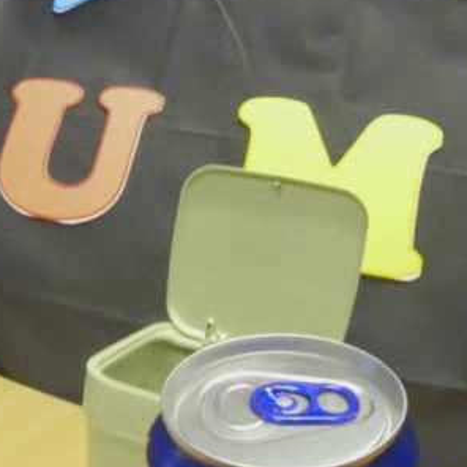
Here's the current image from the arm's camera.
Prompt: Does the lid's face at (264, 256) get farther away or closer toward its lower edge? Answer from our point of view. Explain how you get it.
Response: Normal (right, down, forward): x=-0.23, y=0.10, z=-0.97
Result: farther away

